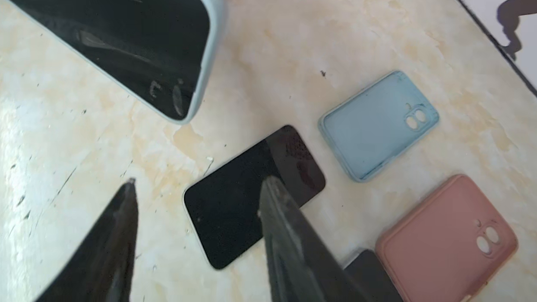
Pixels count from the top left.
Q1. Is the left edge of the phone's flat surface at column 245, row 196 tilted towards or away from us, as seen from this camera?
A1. Towards us.

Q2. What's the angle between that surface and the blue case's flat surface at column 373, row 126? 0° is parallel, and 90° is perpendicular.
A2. 2 deg.

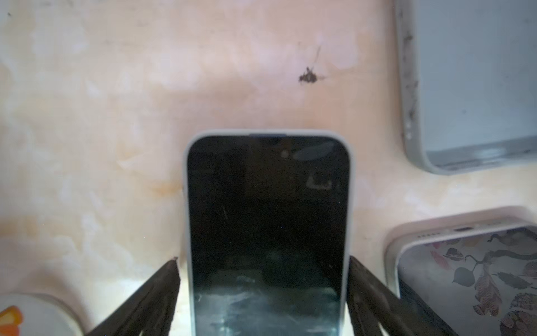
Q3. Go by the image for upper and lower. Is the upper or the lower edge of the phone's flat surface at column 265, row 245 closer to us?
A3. The upper edge.

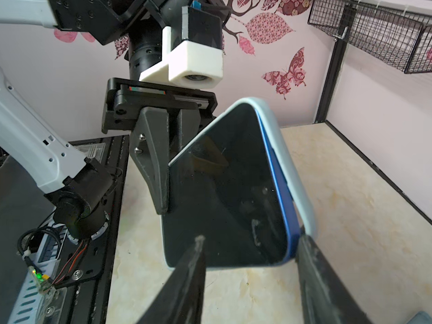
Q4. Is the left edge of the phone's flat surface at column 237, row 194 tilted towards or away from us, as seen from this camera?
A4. Away from us.

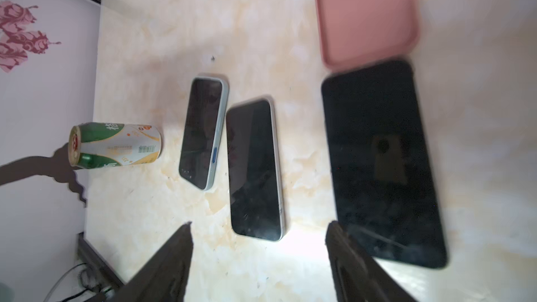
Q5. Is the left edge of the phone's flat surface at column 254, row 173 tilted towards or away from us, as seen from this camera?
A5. Away from us.

